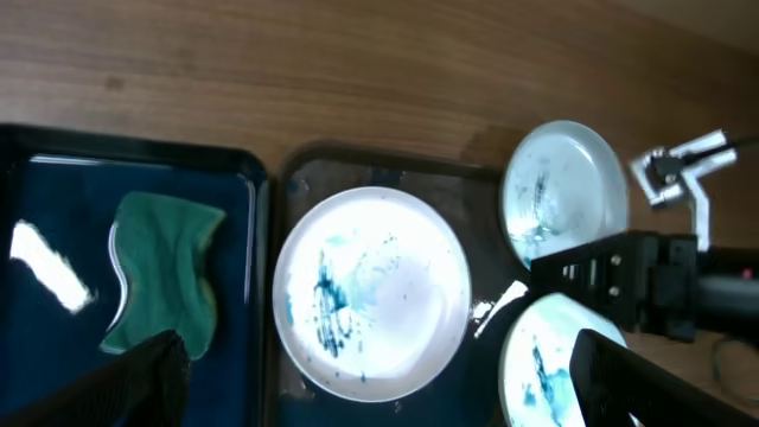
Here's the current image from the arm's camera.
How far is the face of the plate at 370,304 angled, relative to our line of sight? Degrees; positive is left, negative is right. -21
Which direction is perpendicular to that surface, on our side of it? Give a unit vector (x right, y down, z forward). x=0.38, y=-0.16, z=-0.91
